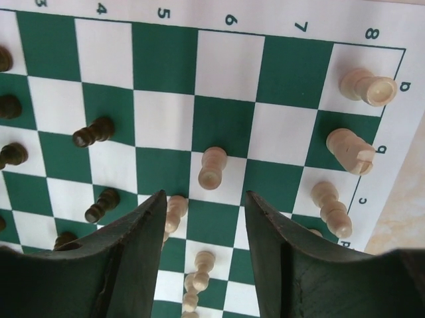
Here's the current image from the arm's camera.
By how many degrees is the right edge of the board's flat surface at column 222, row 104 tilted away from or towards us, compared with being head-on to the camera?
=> 5 degrees towards us.
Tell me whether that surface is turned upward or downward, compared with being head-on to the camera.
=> Downward.
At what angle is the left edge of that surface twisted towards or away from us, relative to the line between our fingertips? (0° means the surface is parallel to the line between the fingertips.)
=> 7 degrees away from us.
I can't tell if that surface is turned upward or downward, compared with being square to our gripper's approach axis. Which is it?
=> Upward.
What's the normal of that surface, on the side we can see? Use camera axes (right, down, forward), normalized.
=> [-0.12, 0.38, -0.92]
